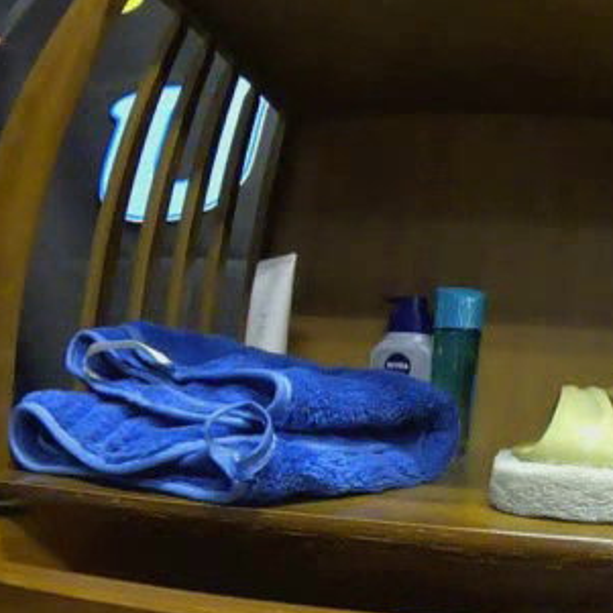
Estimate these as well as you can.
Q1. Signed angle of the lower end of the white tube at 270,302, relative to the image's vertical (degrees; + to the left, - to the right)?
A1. 8

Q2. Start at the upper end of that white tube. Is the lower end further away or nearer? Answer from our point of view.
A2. nearer

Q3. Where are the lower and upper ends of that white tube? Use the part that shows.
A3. 264,352 and 278,252

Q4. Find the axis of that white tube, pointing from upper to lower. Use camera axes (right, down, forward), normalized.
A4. (-0.09, 0.98, -0.16)

